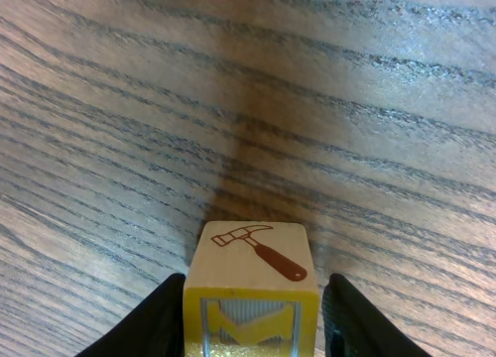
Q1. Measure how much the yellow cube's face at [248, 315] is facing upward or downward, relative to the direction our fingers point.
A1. 13 deg upward

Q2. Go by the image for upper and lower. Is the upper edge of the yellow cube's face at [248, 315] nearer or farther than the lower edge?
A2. nearer

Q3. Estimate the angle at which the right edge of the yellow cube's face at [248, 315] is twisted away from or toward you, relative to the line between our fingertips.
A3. 1 deg toward me

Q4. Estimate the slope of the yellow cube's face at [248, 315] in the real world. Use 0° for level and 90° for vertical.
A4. 7 deg

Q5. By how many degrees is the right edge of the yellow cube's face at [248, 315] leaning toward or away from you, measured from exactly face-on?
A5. 1 deg toward me

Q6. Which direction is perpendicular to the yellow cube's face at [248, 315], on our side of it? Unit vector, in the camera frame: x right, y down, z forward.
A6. x=-0.01, y=0.23, z=-0.97

